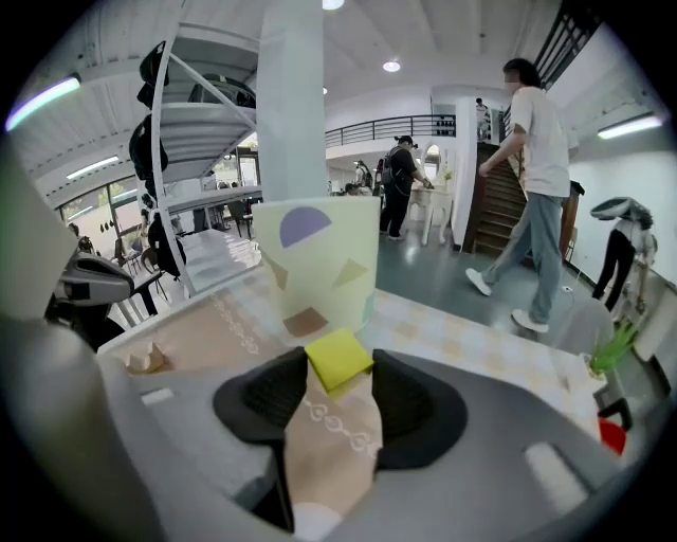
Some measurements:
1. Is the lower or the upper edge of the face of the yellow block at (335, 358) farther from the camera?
the upper edge
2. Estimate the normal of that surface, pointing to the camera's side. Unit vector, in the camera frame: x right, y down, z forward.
x=-0.02, y=-0.71, z=-0.71
